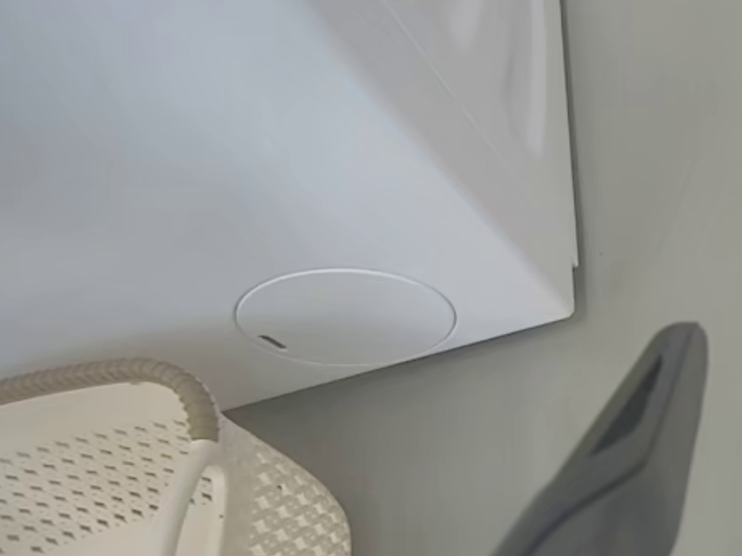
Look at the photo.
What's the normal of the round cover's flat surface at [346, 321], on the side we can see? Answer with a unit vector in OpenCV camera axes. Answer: [-0.06, 0.81, -0.58]
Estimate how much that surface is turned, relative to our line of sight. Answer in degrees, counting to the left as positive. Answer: 6
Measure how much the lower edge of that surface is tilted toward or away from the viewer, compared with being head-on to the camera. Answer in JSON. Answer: {"direction": "away", "degrees": 57}
